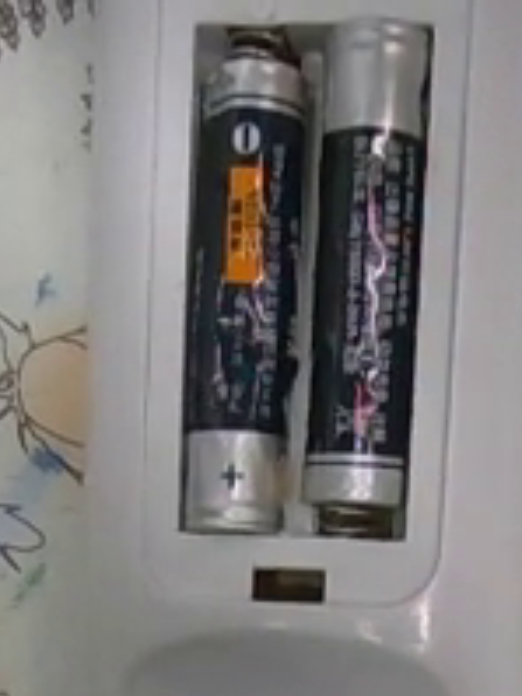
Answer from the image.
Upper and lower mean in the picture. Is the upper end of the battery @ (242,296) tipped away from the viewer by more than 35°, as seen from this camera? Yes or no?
No.
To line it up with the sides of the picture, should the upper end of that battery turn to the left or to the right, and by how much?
Turn it 4° left.
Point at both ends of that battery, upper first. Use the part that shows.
(261,31) and (226,532)
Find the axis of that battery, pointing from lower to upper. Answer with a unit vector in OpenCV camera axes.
(0.08, -0.98, 0.19)
